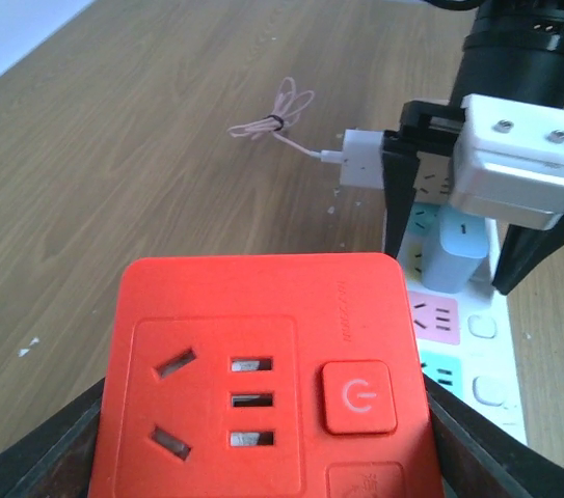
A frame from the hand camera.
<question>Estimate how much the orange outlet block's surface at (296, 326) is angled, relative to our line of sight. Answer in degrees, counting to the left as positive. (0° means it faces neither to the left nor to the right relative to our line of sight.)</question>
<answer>-5</answer>
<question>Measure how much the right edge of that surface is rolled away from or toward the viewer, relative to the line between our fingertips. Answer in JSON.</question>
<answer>{"direction": "away", "degrees": 1}</answer>
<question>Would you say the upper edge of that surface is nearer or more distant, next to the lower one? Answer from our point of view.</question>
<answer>more distant</answer>
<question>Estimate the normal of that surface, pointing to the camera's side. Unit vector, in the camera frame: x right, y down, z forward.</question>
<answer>x=0.05, y=-0.46, z=-0.89</answer>
